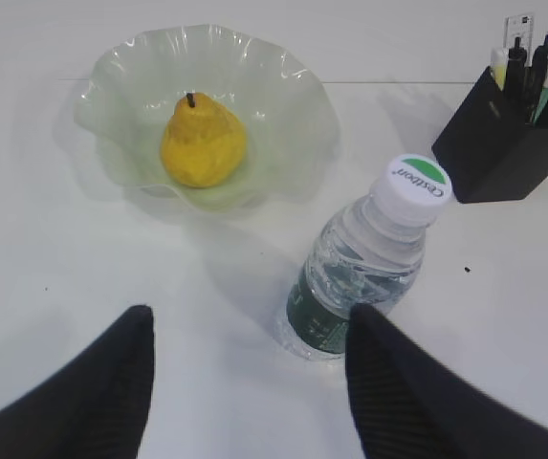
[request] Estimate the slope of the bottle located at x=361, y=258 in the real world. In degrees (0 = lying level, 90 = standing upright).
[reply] 78 degrees
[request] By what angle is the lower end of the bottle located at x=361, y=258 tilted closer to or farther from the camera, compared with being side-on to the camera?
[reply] farther by 45 degrees
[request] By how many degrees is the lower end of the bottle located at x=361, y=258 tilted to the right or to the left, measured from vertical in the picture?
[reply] left by 39 degrees
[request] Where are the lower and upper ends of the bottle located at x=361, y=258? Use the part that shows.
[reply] x=288, y=349 and x=438, y=164
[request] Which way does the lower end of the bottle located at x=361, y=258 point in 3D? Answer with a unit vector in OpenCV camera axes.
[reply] (-0.34, 0.62, 0.71)
